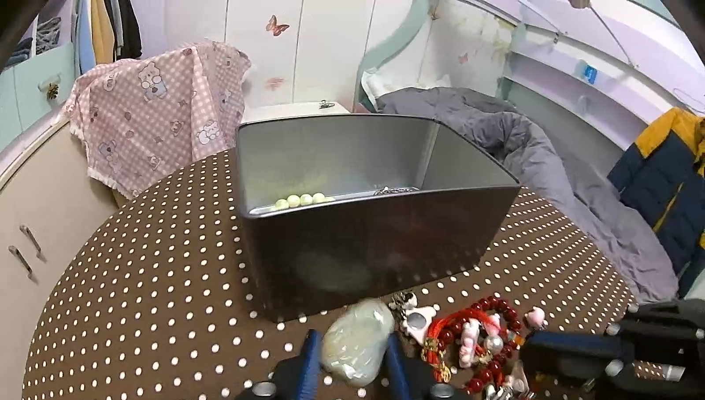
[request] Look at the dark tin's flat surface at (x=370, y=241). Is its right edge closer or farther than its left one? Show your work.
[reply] Normal (right, down, forward): [0.35, 0.57, -0.74]
Result: Farther
